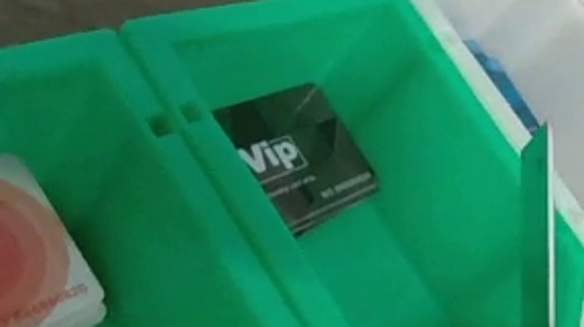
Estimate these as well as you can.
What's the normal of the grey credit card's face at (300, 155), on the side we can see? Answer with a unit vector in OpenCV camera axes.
[0.42, -0.47, -0.78]

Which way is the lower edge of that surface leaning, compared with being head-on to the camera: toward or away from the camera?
Toward

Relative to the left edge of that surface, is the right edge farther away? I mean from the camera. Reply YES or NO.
YES

